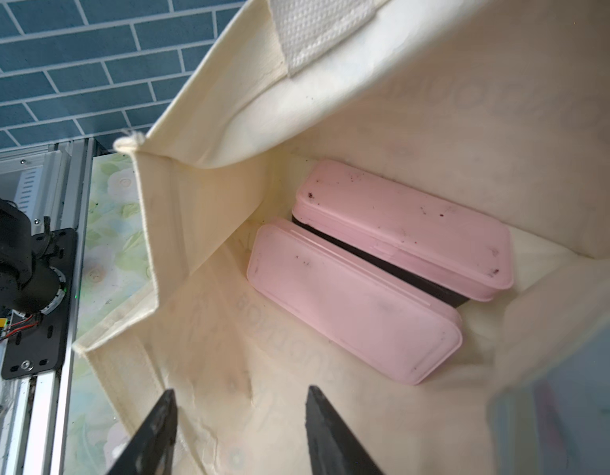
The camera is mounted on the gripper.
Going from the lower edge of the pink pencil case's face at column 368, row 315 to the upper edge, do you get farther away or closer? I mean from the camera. closer
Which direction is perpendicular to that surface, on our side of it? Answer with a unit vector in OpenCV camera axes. (-0.34, 0.31, -0.89)
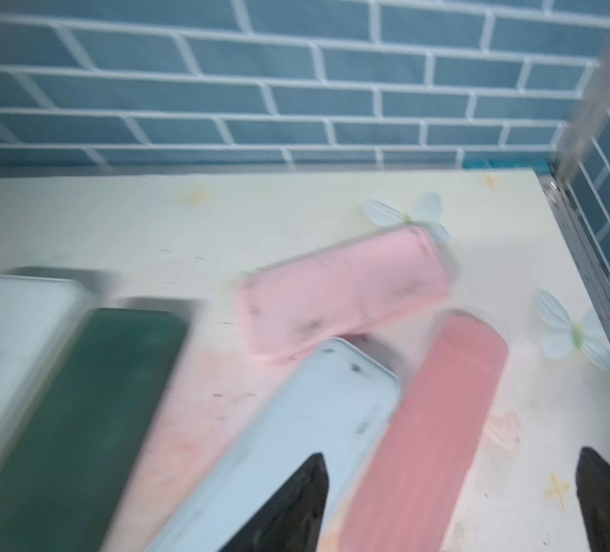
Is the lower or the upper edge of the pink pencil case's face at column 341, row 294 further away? upper
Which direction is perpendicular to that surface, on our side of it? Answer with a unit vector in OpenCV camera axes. (-0.20, -0.53, -0.83)
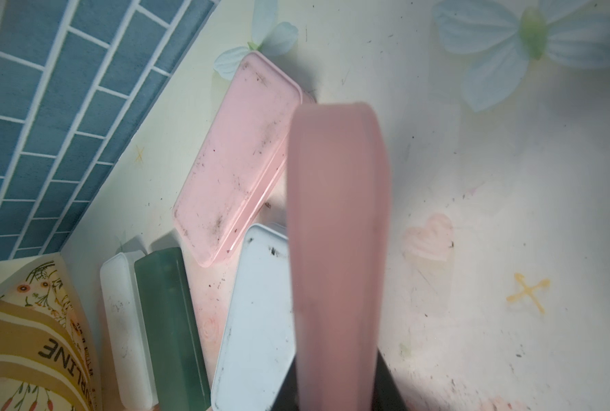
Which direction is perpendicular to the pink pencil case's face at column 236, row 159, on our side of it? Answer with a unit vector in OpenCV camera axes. (-0.53, -0.01, -0.85)
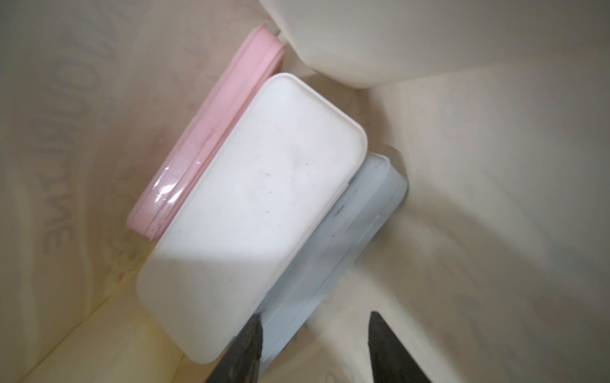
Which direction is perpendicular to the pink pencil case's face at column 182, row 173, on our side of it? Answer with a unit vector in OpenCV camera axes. (-0.03, 0.10, -0.99)
